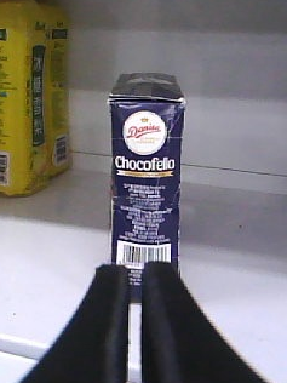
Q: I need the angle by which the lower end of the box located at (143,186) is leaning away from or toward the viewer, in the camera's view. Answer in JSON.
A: {"direction": "away", "degrees": 15}
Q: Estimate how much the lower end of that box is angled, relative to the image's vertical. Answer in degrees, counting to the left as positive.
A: 1
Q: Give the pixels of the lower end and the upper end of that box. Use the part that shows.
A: (141,301) and (146,73)
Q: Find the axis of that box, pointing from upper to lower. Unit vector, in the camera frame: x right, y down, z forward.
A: x=-0.02, y=0.96, z=0.27
